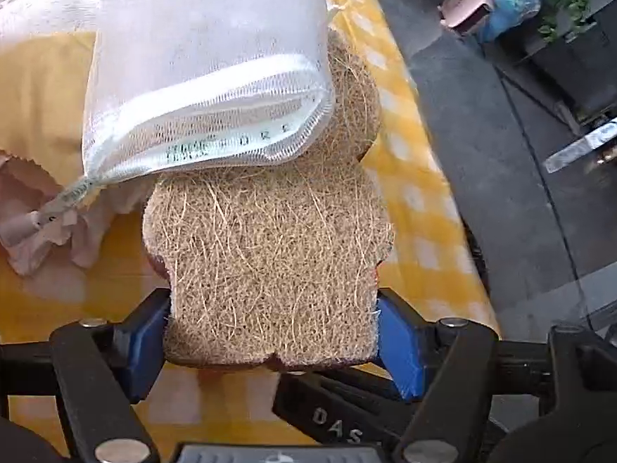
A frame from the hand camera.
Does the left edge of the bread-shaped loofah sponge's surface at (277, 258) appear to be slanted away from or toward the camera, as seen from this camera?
Toward

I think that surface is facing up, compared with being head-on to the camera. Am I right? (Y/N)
Y

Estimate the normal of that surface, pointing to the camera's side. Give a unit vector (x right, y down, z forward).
[0.20, -0.23, -0.95]

